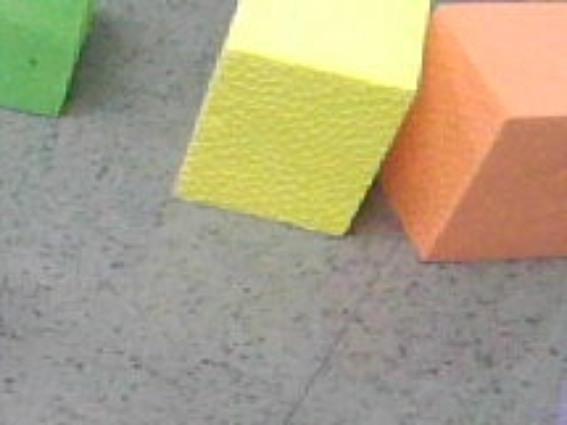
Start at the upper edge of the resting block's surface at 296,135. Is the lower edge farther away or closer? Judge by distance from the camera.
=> farther away
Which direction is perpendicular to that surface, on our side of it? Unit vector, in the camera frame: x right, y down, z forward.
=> [-0.13, 0.58, -0.80]
